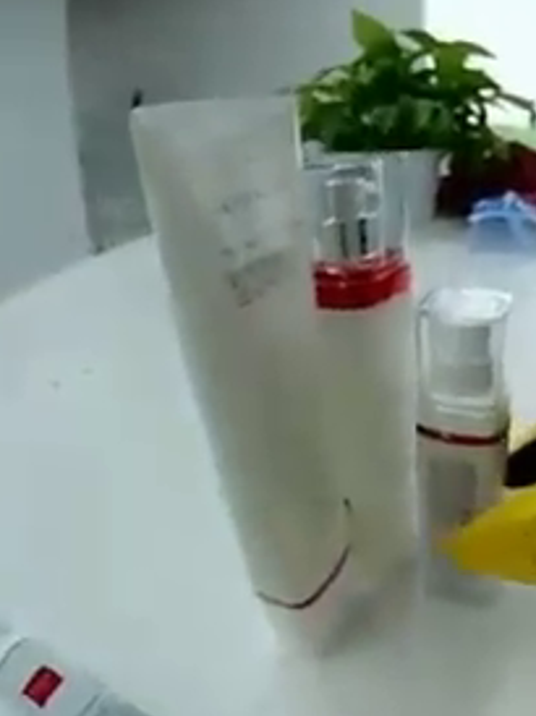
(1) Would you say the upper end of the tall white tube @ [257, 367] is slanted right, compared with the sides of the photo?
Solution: No
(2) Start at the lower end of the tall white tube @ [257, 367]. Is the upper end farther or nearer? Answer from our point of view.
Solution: Nearer
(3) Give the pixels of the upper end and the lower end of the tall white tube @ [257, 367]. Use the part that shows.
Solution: [223, 89] and [318, 644]
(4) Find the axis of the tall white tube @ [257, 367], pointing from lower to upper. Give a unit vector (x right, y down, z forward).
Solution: (-0.16, -0.92, -0.36)
